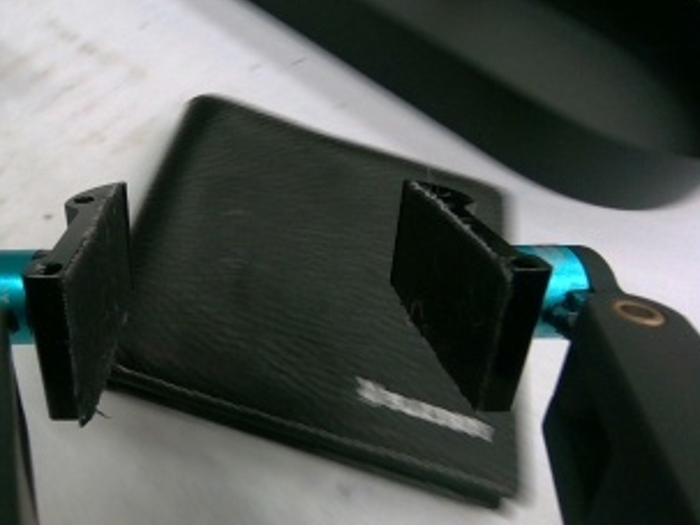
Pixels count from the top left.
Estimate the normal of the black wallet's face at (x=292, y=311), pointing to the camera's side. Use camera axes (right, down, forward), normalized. [0.34, -0.50, -0.80]
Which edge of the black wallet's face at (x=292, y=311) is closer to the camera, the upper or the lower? The lower edge.
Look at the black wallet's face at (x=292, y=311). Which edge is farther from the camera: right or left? The right edge.
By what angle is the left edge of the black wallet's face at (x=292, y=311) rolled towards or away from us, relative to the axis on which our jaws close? Towards us by 8°.
